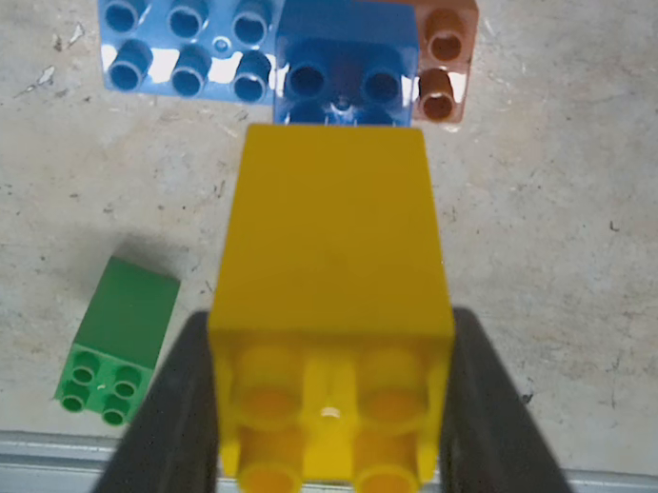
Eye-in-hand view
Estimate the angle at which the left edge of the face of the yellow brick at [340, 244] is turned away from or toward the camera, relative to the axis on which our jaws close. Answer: 1° toward.
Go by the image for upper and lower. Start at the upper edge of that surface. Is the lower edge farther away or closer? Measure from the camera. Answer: Closer.
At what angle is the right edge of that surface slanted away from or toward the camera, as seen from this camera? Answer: 2° away.
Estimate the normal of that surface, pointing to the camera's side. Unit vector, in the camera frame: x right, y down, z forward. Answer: [0.01, -0.69, -0.73]
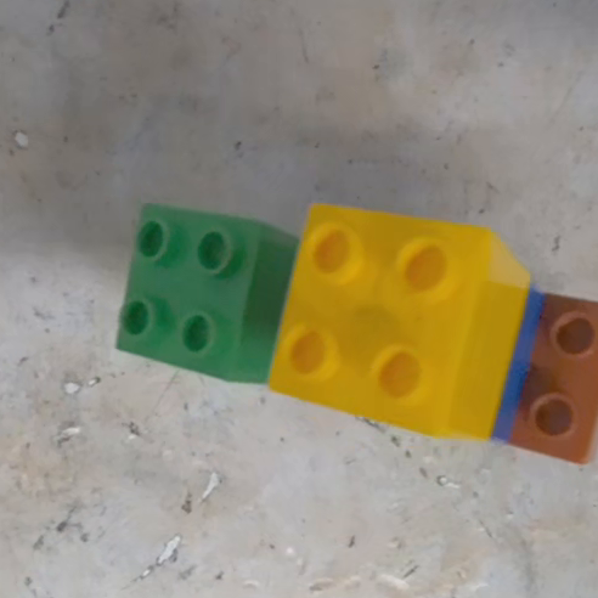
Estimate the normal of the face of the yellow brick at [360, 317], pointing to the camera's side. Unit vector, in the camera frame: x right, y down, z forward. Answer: [-0.27, -0.04, -0.96]
